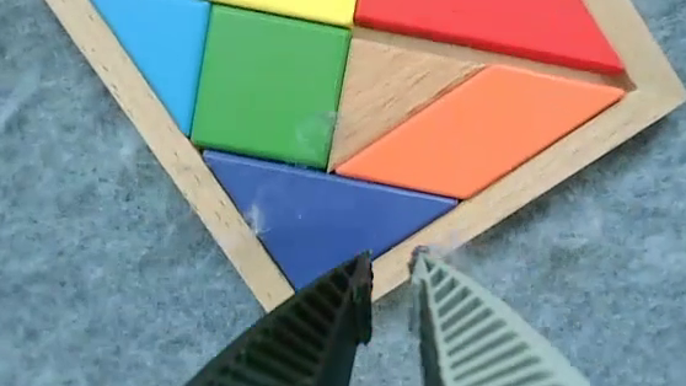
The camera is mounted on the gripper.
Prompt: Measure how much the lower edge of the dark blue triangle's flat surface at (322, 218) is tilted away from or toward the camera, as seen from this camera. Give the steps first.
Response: Normal (right, down, forward): x=-0.09, y=0.17, z=-0.98
Result: 13° away from the camera

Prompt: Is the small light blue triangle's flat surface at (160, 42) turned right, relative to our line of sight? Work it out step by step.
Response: Normal (right, down, forward): x=-0.09, y=0.10, z=-0.99
Result: no

